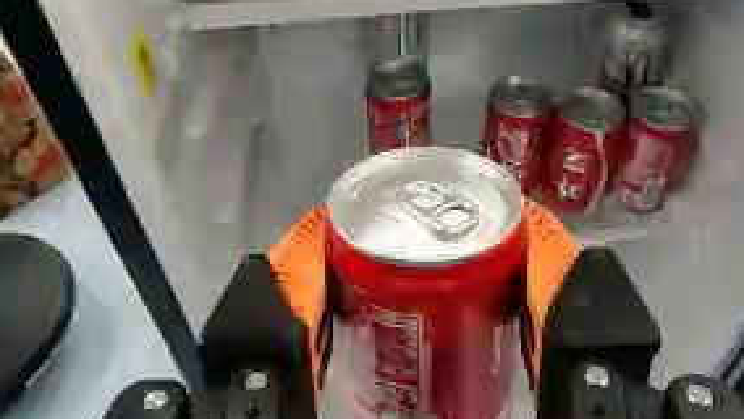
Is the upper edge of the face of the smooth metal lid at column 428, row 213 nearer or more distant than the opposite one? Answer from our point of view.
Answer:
more distant
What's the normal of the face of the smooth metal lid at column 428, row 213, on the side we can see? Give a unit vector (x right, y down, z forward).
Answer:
x=-0.05, y=-0.74, z=-0.67
